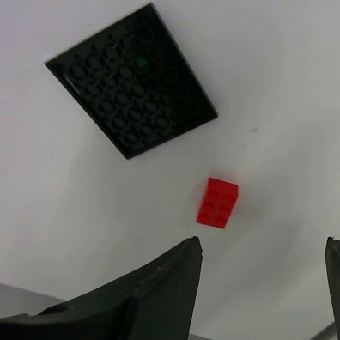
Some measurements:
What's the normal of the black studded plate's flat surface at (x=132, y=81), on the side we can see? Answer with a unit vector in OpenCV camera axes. (-0.16, 0.53, -0.83)
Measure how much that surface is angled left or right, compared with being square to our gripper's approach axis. 5 deg right
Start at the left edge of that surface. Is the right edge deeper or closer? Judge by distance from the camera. closer
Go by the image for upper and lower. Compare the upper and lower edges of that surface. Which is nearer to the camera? the upper edge
